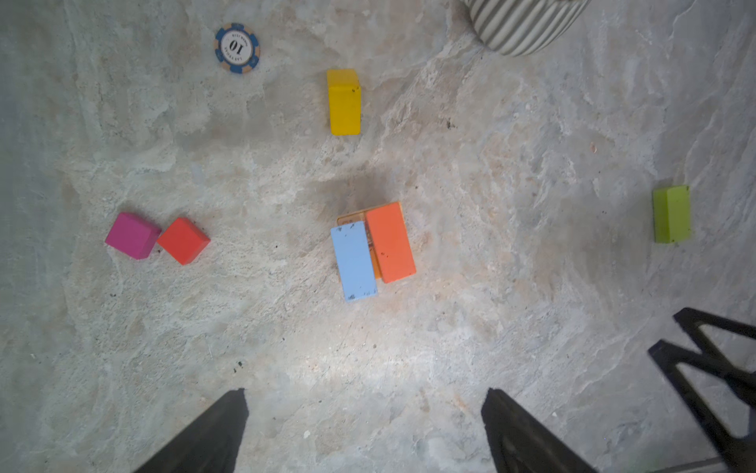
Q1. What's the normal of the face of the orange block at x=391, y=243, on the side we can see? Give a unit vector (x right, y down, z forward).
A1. x=0.18, y=0.04, z=-0.98

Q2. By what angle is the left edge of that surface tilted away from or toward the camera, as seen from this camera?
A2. toward the camera by 13 degrees

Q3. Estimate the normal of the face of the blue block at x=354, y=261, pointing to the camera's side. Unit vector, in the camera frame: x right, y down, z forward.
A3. x=0.18, y=0.05, z=-0.98

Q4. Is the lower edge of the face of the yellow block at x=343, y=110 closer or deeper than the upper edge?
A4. deeper

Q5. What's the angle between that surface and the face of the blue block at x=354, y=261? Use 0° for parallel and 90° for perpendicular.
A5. 44 degrees

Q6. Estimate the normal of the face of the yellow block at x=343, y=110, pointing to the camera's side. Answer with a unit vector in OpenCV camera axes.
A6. x=0.17, y=0.73, z=-0.66

